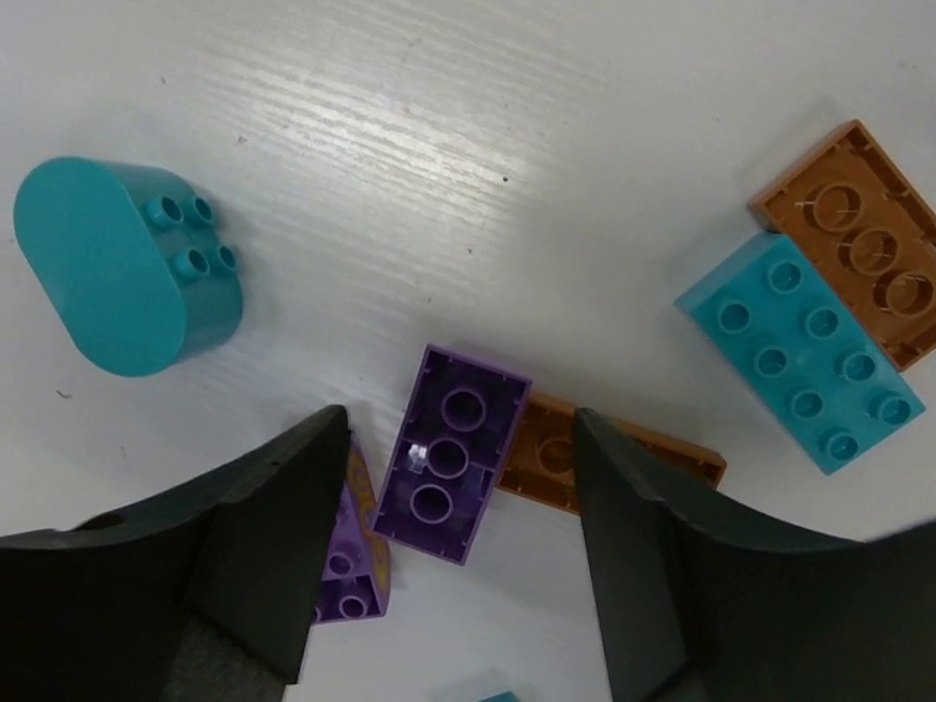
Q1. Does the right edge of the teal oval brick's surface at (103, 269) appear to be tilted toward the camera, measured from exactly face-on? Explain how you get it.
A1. Normal (right, down, forward): [-0.12, 0.23, -0.97]
Result: yes

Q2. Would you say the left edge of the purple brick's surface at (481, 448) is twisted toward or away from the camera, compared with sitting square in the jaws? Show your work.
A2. Normal (right, down, forward): [-0.22, 0.21, -0.95]
Line between the fingertips: [1.00, 0.00, -0.03]
Result: away from the camera

